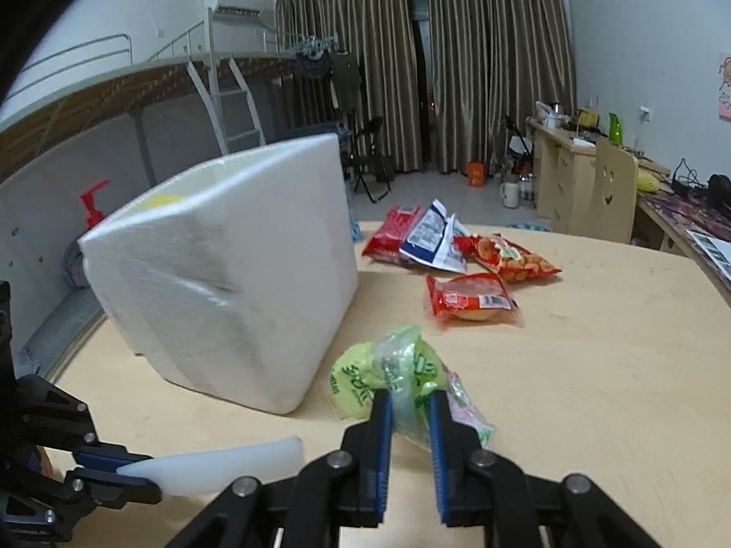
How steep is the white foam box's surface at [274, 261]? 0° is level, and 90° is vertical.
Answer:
90°.
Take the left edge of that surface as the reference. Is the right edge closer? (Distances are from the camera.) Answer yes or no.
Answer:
No.
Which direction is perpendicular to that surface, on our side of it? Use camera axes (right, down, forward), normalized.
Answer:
[0.94, 0.05, -0.33]
